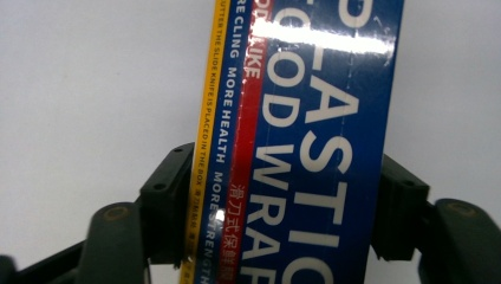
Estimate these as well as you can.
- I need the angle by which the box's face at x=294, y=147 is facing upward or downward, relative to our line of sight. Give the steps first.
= Normal (right, down, forward): x=-0.06, y=0.03, z=-1.00
Result: 3° downward
